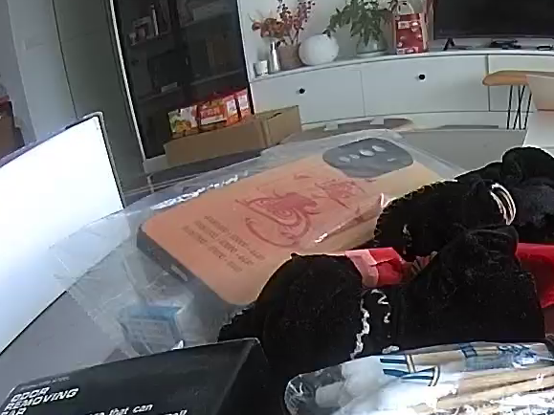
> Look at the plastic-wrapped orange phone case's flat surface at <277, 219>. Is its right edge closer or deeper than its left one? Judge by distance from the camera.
Deeper.
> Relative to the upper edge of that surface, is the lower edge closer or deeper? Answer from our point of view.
Closer.
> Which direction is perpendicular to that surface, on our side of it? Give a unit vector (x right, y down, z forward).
(0.12, -0.83, -0.54)
